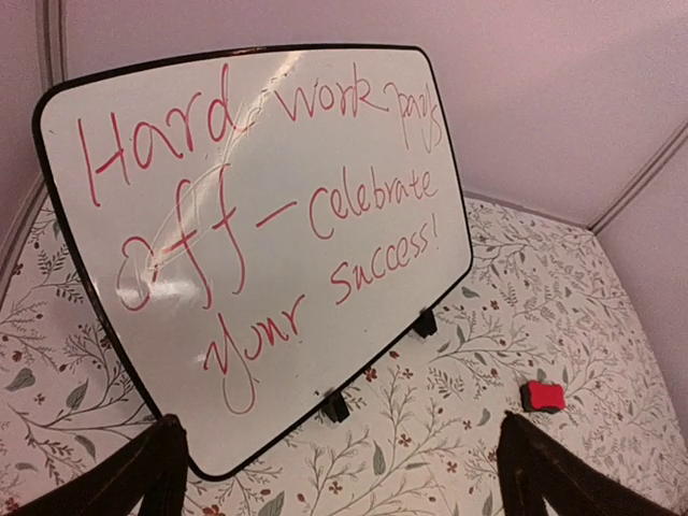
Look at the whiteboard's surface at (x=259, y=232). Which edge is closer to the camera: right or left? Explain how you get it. Normal (right, down, forward): (0.68, 0.05, -0.73)
Result: Left
